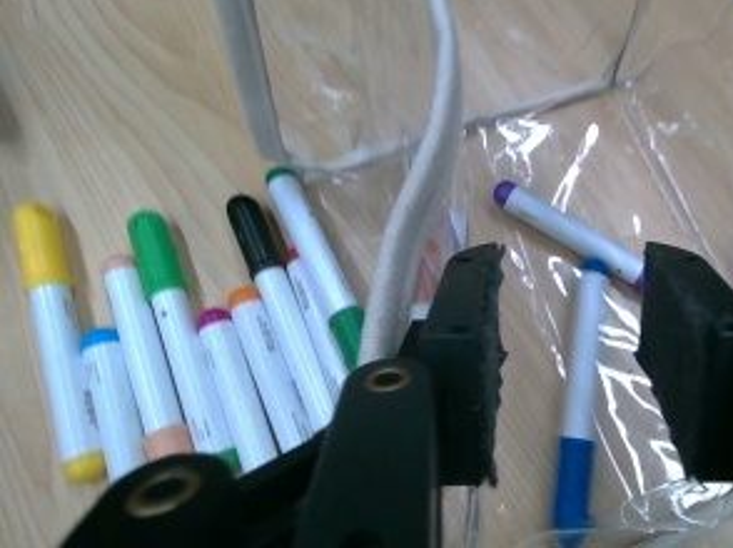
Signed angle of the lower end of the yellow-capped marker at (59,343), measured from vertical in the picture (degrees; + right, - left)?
11
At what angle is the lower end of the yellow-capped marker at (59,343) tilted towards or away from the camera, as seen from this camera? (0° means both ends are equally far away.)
towards by 21 degrees
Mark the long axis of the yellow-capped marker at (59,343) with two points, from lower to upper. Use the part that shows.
(85,483) and (32,204)
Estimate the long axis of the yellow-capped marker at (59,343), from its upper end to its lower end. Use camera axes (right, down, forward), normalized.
x=0.32, y=0.89, z=-0.33
